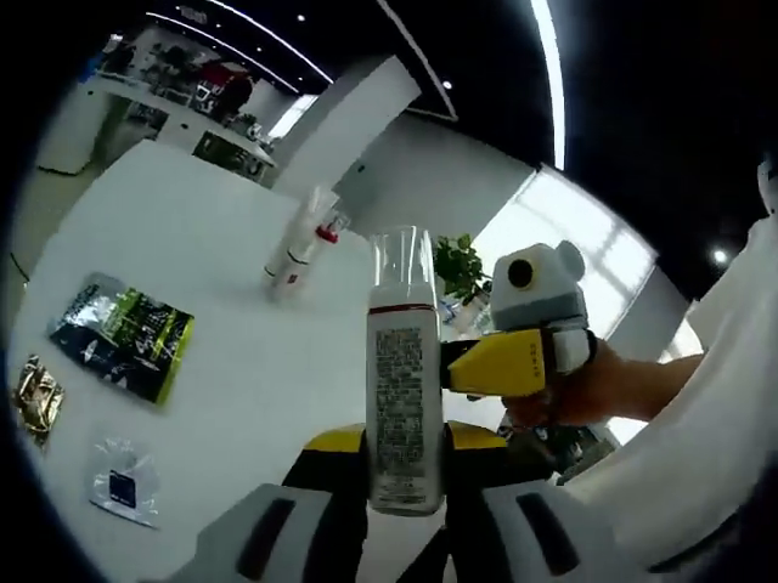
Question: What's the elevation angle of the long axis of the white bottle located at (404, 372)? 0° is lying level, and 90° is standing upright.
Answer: 39°.

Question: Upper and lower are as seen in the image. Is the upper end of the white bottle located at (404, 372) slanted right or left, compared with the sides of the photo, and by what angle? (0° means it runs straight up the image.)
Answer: 0°.

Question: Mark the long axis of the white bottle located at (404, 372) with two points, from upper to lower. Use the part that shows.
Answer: (404, 227) and (402, 515)

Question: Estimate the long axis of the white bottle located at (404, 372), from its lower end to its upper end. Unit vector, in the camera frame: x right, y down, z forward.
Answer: x=0.02, y=-0.93, z=0.37

